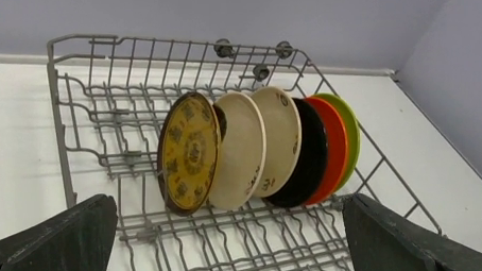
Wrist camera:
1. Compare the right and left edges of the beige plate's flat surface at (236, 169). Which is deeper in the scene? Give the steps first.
Normal (right, down, forward): x=-0.74, y=-0.21, z=-0.64
Result: left
